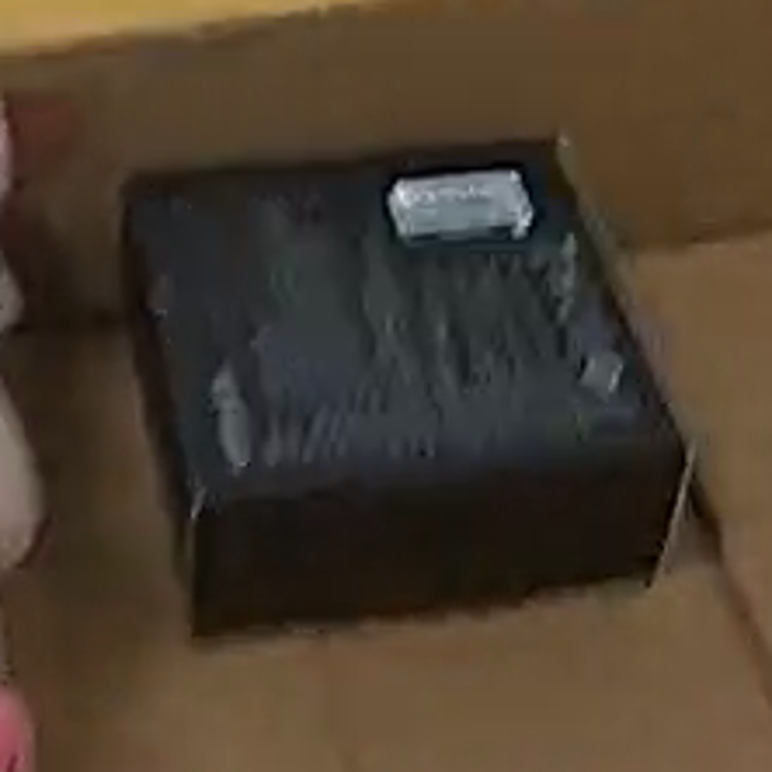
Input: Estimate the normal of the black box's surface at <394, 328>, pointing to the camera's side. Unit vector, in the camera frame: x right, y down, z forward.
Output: [0.09, -0.69, -0.72]
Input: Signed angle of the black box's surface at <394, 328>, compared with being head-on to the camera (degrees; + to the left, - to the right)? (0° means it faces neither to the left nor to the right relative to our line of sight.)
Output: -7
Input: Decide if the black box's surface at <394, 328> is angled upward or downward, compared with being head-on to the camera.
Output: upward
